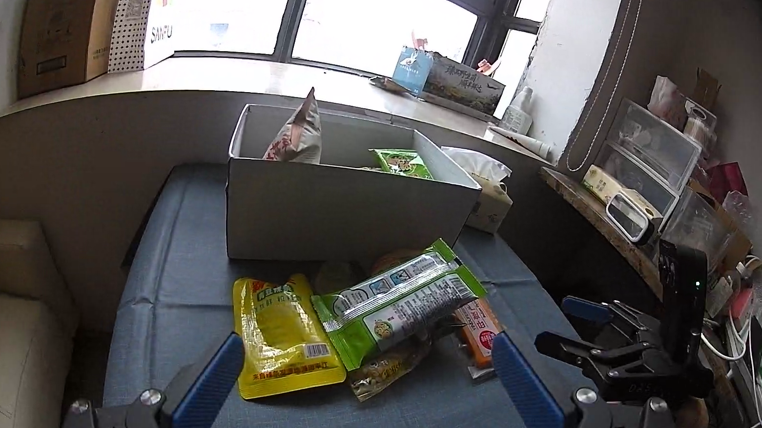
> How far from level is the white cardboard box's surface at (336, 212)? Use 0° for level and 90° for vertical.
89°
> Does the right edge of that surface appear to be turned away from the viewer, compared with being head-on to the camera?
yes
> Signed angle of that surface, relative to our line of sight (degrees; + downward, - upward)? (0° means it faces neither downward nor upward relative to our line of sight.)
34
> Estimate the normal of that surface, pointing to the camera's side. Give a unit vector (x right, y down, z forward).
[0.31, 0.56, -0.77]
